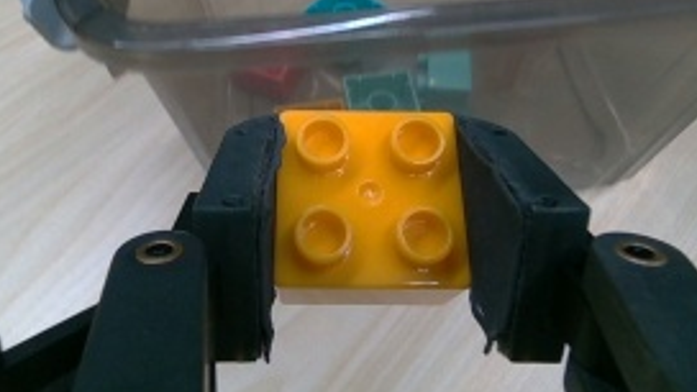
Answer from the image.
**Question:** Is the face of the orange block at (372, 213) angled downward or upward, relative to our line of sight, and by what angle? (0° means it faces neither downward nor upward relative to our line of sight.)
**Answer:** 20° upward.

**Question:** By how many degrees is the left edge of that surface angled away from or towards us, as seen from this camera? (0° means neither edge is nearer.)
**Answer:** 7° towards us.

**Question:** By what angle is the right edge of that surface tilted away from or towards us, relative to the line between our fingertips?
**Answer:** 1° away from us.

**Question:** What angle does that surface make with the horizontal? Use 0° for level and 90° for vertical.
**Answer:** 9°.

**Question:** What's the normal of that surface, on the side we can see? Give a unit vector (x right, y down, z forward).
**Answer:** [0.08, -0.37, -0.93]

